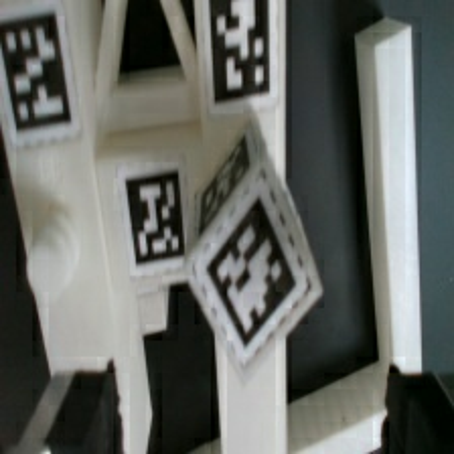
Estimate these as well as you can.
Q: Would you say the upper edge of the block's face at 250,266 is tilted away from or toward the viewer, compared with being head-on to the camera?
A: Toward
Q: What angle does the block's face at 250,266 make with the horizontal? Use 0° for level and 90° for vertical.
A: 2 degrees
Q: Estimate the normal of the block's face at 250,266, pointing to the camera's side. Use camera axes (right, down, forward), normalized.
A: (0.02, 0.39, -0.92)
